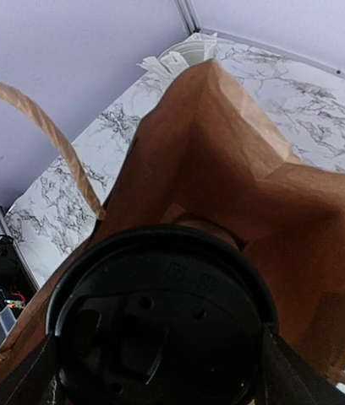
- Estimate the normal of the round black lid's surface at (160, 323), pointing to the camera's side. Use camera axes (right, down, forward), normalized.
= [0.01, -0.21, -0.98]
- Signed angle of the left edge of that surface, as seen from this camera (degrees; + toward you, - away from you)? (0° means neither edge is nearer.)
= -2
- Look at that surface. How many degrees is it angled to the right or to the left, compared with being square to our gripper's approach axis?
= To the left by 3 deg
